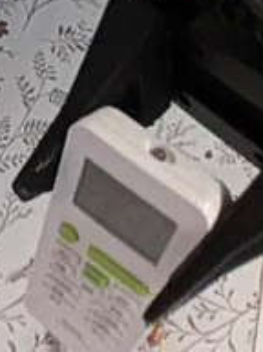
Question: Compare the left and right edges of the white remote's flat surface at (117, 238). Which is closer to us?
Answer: Right.

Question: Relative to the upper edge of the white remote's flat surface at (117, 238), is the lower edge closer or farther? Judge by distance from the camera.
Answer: Farther.

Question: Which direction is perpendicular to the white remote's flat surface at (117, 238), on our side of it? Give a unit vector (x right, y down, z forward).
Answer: [-0.57, 0.51, -0.64]

